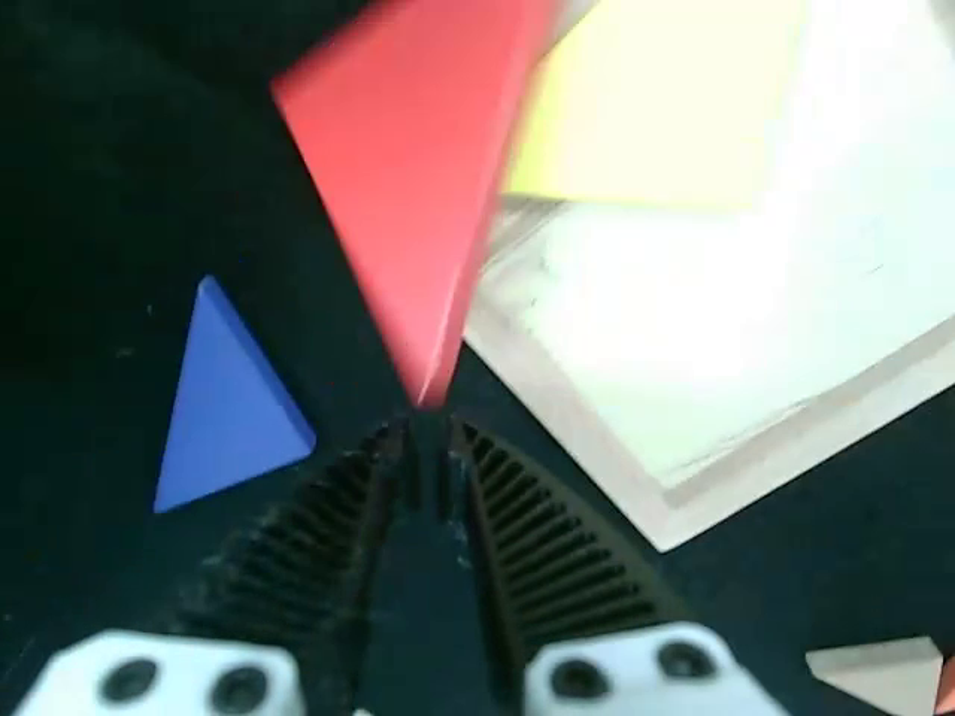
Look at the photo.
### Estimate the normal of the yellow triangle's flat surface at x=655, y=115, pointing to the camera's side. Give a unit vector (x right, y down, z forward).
(-0.02, 0.38, -0.92)

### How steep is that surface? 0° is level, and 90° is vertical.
3 degrees

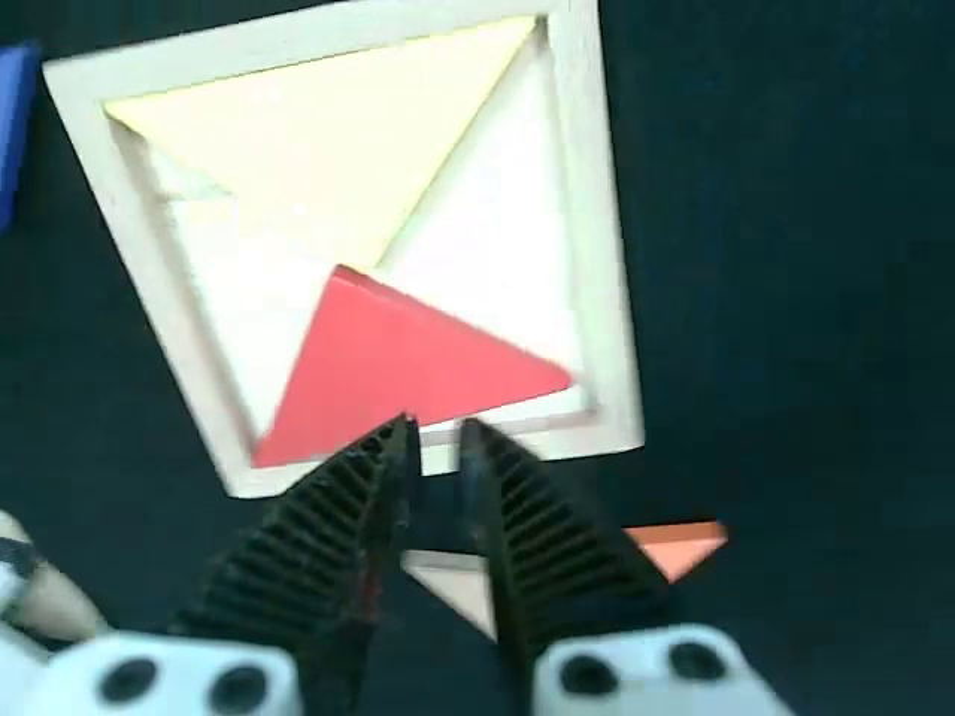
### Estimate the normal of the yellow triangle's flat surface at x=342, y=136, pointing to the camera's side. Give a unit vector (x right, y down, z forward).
(0.00, 0.49, -0.87)

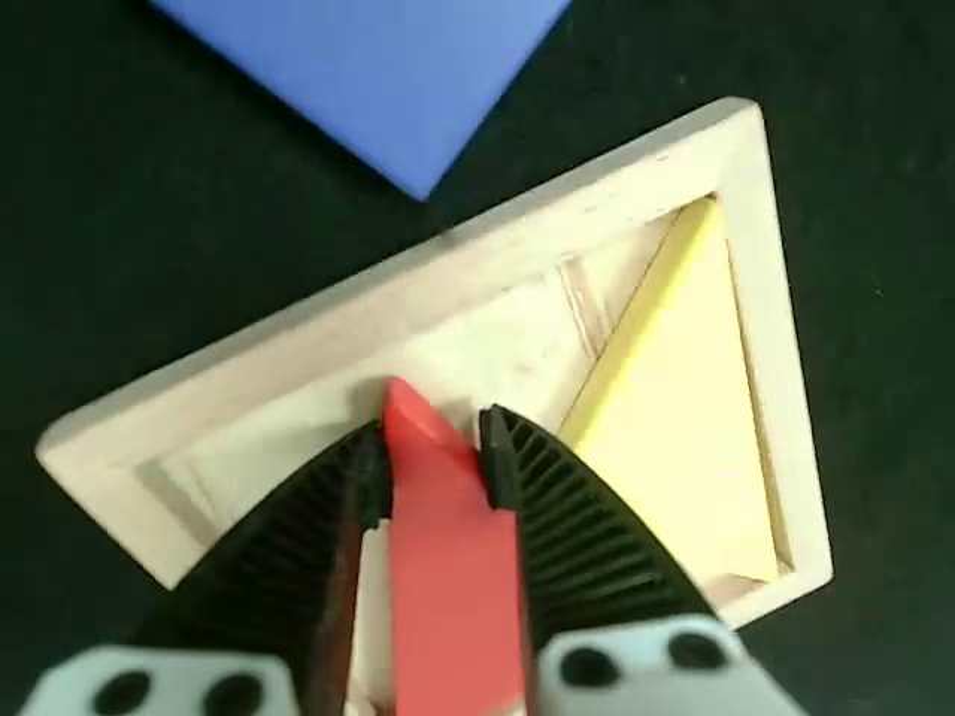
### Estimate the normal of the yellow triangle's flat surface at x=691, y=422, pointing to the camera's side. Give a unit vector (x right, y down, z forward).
(0.31, 0.47, -0.83)

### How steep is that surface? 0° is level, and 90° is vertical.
3 degrees

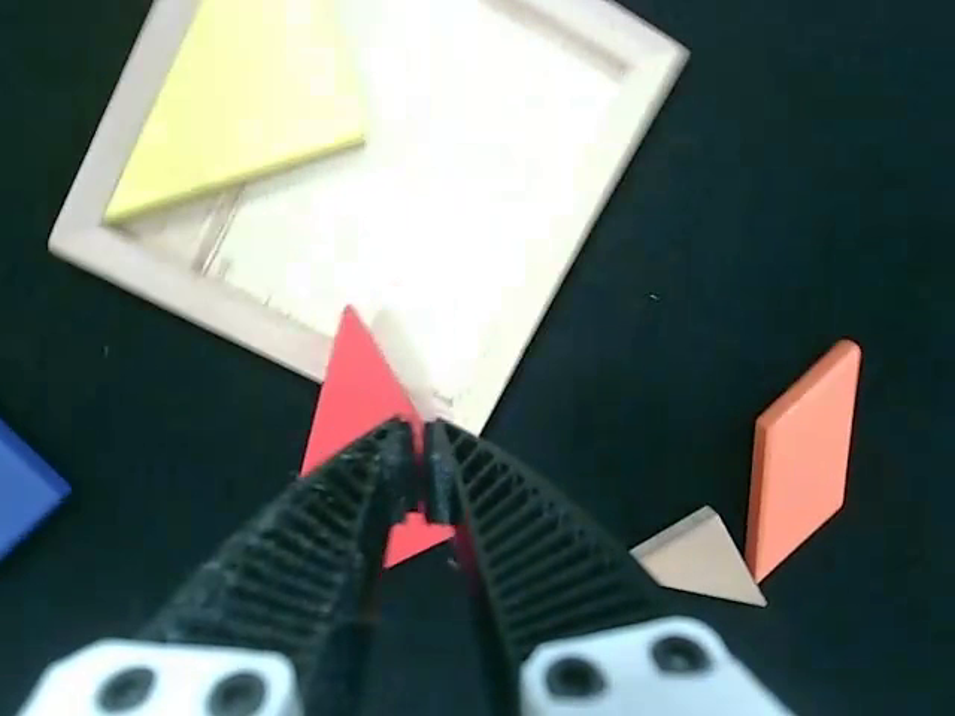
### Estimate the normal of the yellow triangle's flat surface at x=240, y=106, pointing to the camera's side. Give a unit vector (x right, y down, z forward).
(0.09, 0.10, -0.99)

